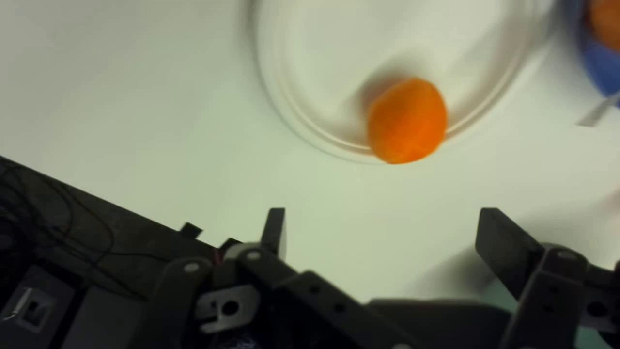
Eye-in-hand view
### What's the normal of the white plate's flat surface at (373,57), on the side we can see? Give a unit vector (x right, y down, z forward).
[0.04, 0.63, -0.77]

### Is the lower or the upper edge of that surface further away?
Lower.

